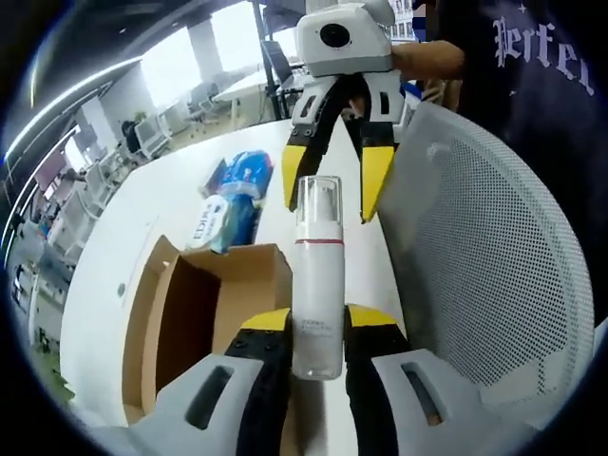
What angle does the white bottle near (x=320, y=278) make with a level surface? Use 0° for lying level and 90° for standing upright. 21 degrees
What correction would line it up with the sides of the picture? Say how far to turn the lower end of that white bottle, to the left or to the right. 0 degrees
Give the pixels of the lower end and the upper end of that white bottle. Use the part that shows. (x=319, y=379) and (x=319, y=176)
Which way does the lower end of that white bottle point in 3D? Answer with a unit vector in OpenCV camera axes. x=-0.02, y=0.96, z=-0.29
